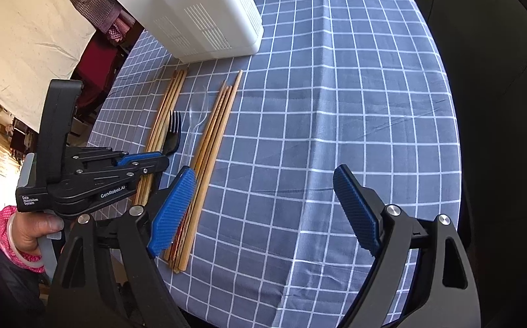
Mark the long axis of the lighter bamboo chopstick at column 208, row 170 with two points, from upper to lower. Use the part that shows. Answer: column 241, row 70 and column 182, row 271
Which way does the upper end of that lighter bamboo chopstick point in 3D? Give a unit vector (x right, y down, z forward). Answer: (0.25, -0.96, 0.11)
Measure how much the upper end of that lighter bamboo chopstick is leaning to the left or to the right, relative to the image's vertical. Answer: 17° right
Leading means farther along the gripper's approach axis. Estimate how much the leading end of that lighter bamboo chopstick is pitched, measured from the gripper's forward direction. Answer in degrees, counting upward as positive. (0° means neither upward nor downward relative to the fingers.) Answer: 56
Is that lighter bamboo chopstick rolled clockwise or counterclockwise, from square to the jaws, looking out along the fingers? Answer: CW
